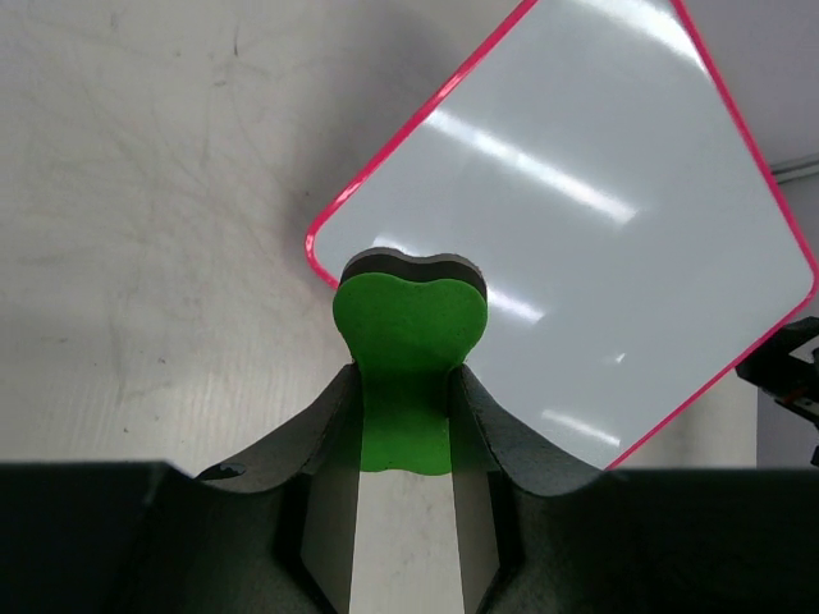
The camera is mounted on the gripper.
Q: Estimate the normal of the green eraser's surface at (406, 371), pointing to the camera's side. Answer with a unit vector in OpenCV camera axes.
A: [0.03, 0.47, -0.88]
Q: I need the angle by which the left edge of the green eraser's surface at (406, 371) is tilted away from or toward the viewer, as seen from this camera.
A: toward the viewer by 2 degrees
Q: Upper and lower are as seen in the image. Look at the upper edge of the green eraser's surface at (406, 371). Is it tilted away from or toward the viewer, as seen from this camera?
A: toward the viewer
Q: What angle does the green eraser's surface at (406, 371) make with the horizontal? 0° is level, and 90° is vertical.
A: 44 degrees
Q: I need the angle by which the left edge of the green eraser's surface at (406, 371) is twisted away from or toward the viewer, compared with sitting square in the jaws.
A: toward the viewer by 2 degrees
